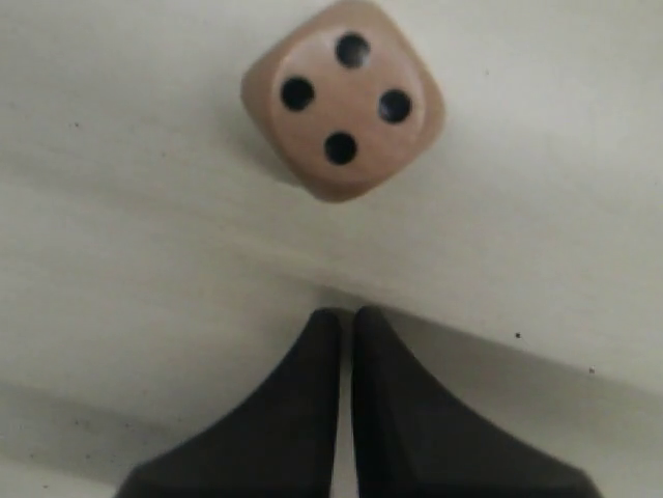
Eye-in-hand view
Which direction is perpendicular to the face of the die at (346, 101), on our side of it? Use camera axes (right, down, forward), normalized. [0.06, 0.24, -0.97]
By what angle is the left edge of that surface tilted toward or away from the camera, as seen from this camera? Toward by 5 deg
